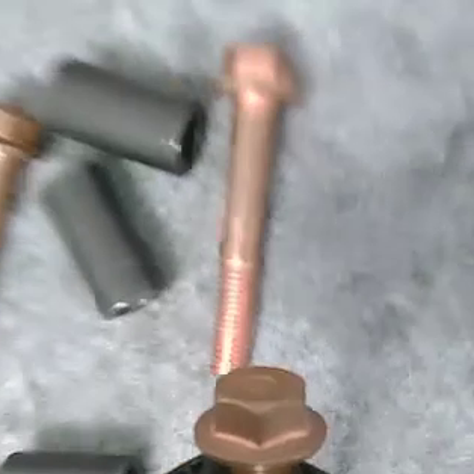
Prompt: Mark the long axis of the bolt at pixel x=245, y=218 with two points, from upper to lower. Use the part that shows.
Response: x=263, y=44 and x=228, y=375

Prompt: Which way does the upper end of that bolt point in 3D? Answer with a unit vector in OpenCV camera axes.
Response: x=0.11, y=-0.99, z=-0.11

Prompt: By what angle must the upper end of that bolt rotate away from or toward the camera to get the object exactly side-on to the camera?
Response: turn it 5° away from the camera

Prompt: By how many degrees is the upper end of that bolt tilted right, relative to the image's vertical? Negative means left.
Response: 6

